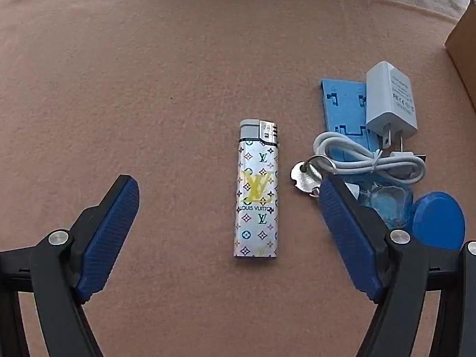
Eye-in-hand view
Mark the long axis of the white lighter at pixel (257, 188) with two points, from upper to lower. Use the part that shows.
(258, 119) and (255, 257)

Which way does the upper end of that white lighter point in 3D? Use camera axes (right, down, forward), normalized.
(0.04, -0.95, 0.31)

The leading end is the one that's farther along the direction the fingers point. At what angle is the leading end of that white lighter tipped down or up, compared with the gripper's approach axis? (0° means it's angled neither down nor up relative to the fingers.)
Up by 41°.

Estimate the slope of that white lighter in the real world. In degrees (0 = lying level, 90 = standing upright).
0°.

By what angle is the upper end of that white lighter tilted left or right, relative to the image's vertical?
Right by 1°.

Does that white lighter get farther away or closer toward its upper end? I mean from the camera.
Farther away.

